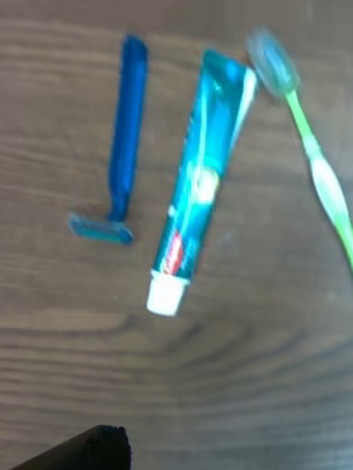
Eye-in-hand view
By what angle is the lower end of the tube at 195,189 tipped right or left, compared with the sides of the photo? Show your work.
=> Ends: lower 160,315; upper 233,58
Result: 16° left
